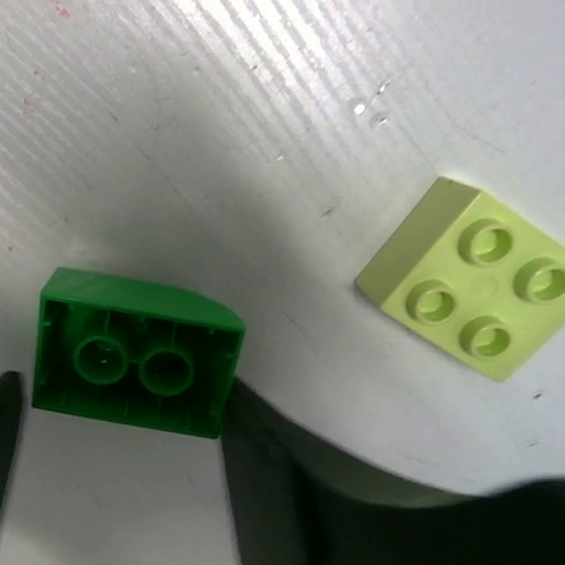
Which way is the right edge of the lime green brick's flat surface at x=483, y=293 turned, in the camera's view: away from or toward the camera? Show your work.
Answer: Normal (right, down, forward): (0.14, 0.34, -0.93)
Result: away
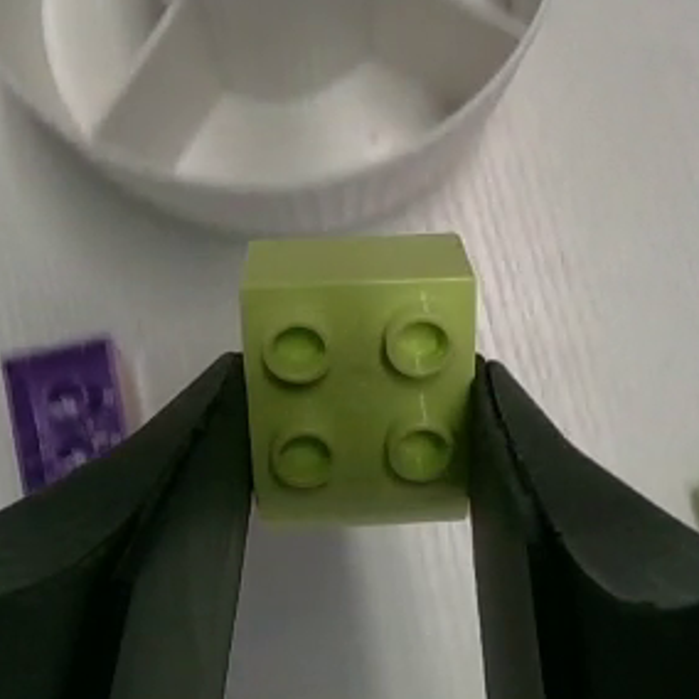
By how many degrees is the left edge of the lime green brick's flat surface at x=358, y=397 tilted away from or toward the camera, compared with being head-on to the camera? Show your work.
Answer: Normal (right, down, forward): (0.05, 0.30, -0.95)
Result: toward by 4°
